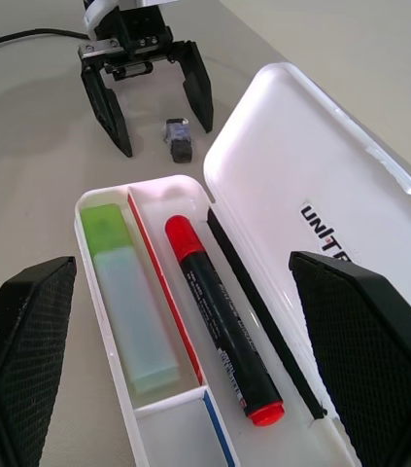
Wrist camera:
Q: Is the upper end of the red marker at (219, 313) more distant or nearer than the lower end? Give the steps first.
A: Ends: upper (174, 216); lower (270, 424)
Axis, lower to upper (right, down, forward): [-0.39, -0.76, 0.52]
Result: more distant
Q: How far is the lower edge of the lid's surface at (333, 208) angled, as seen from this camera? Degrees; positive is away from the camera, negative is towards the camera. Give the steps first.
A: Normal (right, down, forward): [-0.80, 0.01, -0.60]
Result: -2
